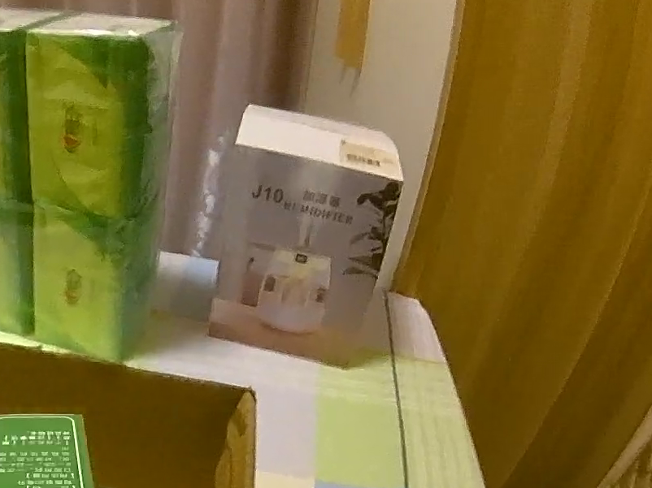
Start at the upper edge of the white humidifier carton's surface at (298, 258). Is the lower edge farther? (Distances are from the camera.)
Yes.
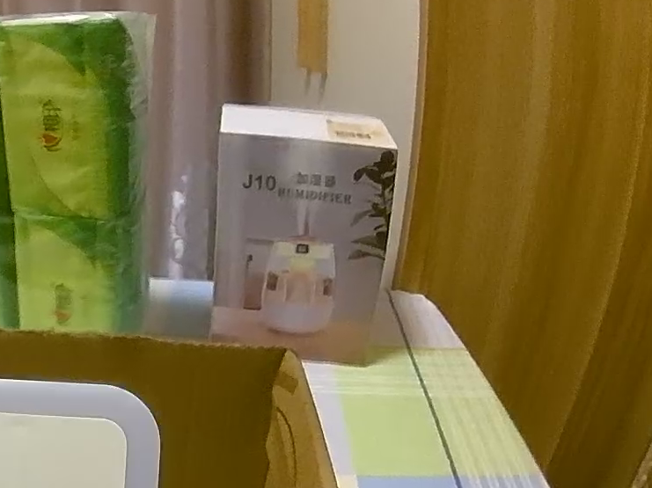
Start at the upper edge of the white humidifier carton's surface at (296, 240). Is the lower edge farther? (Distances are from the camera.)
Yes.
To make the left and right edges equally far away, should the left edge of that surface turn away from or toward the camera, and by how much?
Turn it 5° away from the camera.
